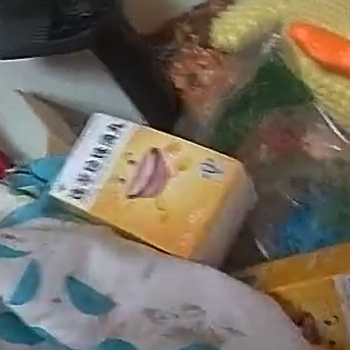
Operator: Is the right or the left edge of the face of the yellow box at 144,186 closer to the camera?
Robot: right
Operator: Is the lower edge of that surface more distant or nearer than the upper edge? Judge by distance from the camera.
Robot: nearer
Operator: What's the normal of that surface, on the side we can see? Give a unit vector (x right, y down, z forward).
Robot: [-0.34, -0.49, -0.81]
